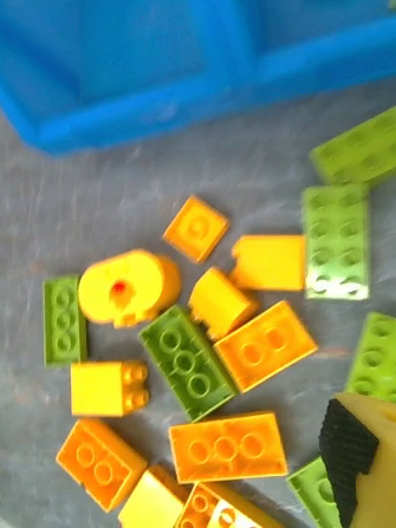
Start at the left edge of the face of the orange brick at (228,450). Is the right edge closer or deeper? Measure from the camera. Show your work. Normal (right, down, forward): (-0.33, -0.10, -0.94)
Result: Closer.
